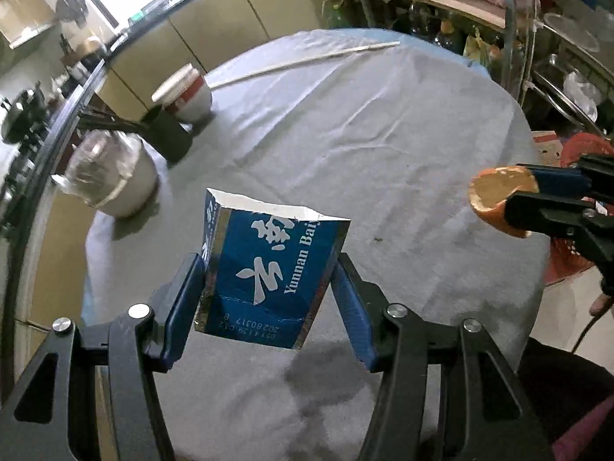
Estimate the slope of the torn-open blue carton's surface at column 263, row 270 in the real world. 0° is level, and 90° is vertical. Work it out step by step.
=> Normal (right, down, forward): (0.11, 0.26, -0.96)
Up: (-0.30, -0.41, -0.86)
Result: 46°
